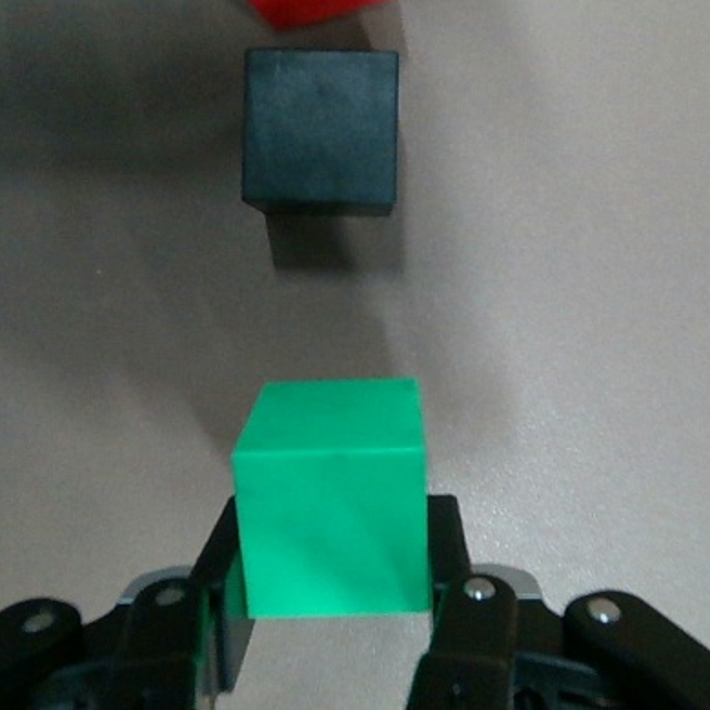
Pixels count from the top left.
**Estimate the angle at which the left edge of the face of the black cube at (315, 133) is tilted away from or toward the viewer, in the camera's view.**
away from the viewer by 4 degrees

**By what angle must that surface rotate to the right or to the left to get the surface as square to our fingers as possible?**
turn it to the left by 2 degrees

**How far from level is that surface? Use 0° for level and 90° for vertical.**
2 degrees

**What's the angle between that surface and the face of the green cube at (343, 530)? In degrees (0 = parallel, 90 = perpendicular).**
3 degrees

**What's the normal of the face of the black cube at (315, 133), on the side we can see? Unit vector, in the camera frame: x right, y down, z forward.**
[-0.01, 0.15, -0.99]

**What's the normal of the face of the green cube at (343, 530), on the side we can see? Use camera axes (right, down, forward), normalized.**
[-0.05, 0.18, -0.98]

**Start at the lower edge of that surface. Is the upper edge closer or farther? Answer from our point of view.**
closer

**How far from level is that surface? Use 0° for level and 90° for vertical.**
4 degrees

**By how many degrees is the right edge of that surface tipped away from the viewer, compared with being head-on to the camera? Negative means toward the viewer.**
-4

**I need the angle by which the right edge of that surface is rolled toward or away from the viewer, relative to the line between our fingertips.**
toward the viewer by 1 degree

